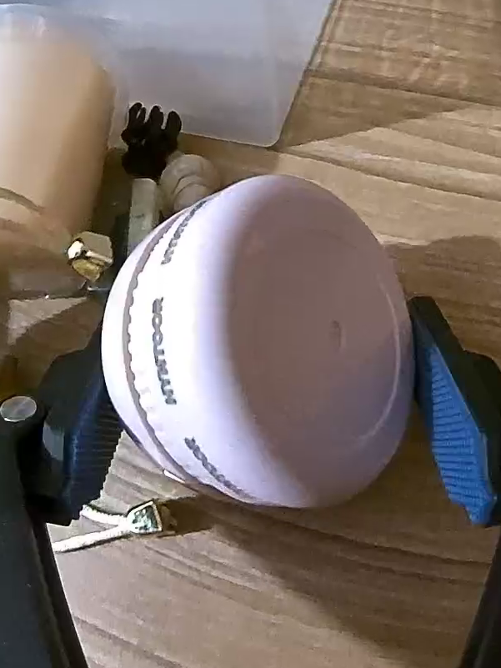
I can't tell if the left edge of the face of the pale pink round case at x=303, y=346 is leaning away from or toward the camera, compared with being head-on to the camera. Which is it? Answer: Toward
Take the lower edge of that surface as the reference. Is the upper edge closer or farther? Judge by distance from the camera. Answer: Farther
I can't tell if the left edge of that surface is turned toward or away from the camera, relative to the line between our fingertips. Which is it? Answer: Toward
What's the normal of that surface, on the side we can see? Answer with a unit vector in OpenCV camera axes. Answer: [0.63, -0.11, -0.77]
